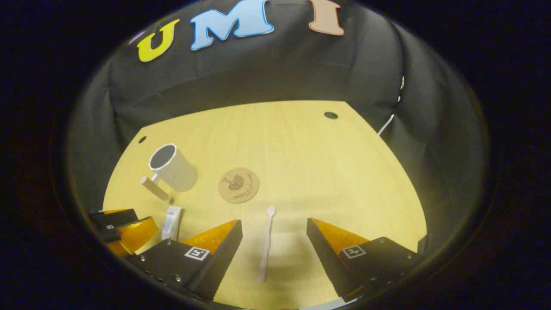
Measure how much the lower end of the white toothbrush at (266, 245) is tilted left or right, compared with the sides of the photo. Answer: left by 9°
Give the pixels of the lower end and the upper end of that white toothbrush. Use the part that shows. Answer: (260, 282) and (272, 205)
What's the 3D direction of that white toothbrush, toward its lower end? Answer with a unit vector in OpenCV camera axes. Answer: [-0.10, 0.72, -0.68]
